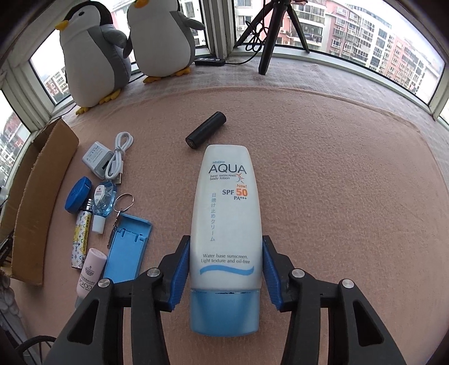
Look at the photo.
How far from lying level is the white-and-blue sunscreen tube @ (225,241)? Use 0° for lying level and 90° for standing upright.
0°

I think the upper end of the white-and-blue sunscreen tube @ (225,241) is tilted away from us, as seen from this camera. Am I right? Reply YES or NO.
YES

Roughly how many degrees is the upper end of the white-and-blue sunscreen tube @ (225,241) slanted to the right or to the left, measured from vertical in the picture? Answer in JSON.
{"direction": "right", "degrees": 2}

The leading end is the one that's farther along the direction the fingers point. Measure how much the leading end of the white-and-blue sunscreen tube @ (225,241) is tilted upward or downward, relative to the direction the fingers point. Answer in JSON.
{"direction": "up", "degrees": 49}

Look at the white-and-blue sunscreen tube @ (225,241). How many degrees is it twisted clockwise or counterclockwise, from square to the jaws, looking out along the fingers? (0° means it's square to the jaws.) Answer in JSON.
{"direction": "CW", "degrees": 2}

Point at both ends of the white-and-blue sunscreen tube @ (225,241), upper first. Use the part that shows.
(228,145) and (222,336)

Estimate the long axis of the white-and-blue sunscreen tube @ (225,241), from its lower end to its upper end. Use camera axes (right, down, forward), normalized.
[0.04, -0.87, 0.50]

